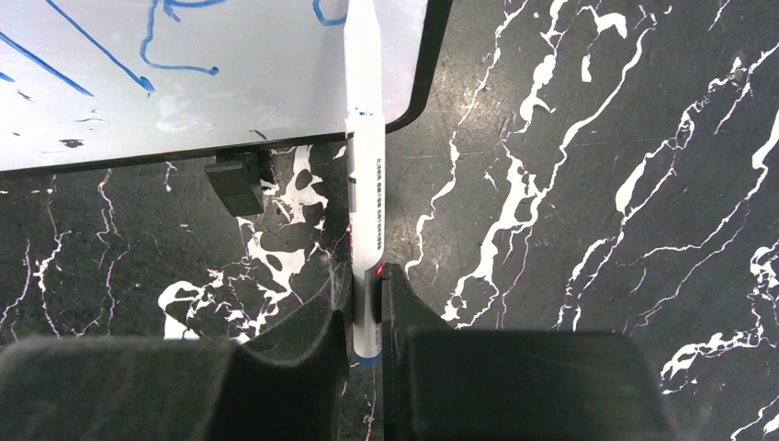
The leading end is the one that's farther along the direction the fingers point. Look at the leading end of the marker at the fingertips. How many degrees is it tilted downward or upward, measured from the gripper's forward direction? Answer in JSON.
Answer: {"direction": "up", "degrees": 71}
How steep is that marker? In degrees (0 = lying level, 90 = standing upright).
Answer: 11°
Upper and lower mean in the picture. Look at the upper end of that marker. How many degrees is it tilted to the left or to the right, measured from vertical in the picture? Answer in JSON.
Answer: {"direction": "left", "degrees": 1}
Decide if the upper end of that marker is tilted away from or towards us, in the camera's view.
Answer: towards
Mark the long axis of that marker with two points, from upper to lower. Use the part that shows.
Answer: 364,0 and 368,363
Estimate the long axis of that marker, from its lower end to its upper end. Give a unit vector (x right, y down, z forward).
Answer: x=0.02, y=-0.87, z=-0.50
